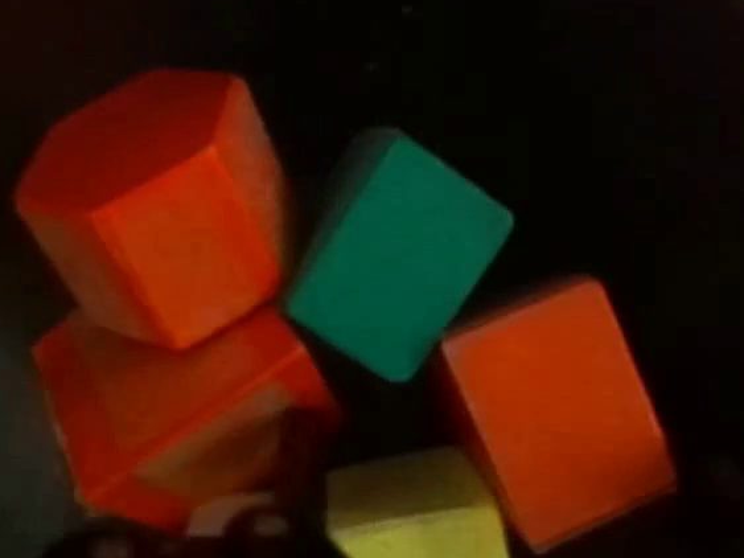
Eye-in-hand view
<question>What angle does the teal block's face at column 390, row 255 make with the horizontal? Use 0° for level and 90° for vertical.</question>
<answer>5 deg.</answer>
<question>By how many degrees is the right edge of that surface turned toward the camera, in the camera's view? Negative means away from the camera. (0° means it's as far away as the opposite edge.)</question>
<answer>-14</answer>
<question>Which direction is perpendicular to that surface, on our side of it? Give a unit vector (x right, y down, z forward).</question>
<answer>[0.22, 0.13, -0.97]</answer>
